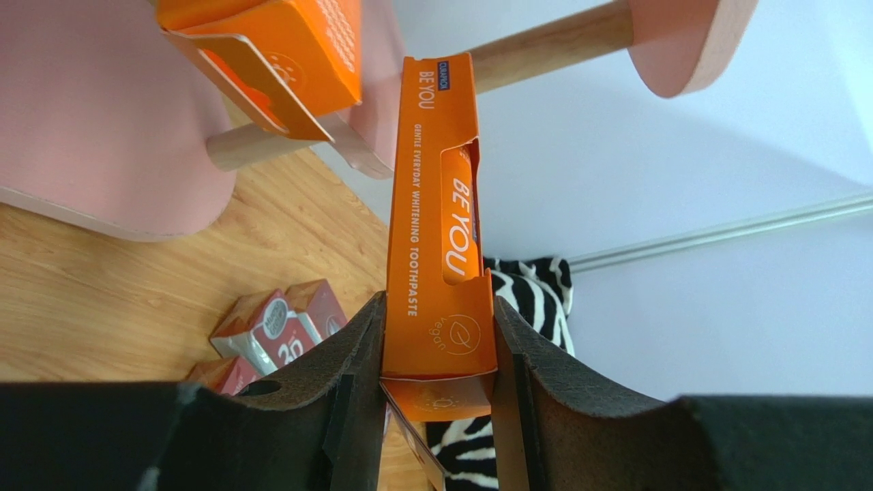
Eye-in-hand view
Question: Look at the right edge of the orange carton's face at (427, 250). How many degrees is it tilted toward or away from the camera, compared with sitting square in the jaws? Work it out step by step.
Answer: Normal (right, down, forward): [-0.06, -0.58, -0.81]
Line between the fingertips: [1.00, 0.01, -0.02]
Result: Toward by 3 degrees

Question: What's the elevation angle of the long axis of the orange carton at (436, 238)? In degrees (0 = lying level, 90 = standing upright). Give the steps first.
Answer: Ends: upper (437, 53); lower (435, 420)
Axis, lower to upper (right, down, forward): [0.01, -0.81, 0.59]
Up: [0.94, -0.22, -0.25]
Result: 2 degrees

